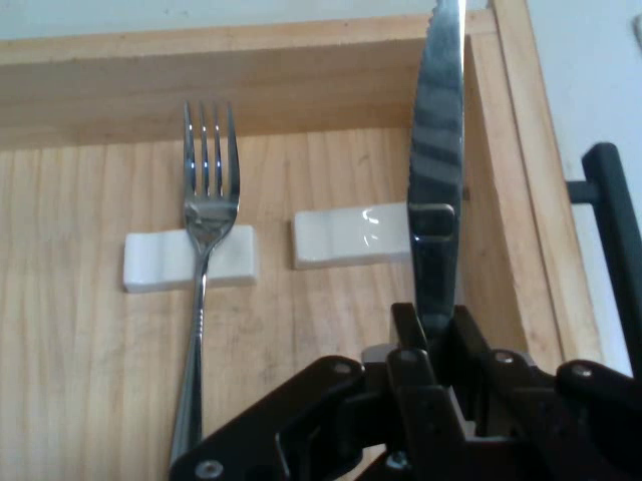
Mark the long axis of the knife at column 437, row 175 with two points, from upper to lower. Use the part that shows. column 443, row 0 and column 432, row 338
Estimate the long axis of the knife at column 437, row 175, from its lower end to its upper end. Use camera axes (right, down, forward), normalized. (-0.01, -0.98, -0.20)
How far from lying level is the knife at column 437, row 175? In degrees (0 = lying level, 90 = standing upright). 30°
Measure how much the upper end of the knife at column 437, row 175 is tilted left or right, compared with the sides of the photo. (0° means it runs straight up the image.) right by 2°
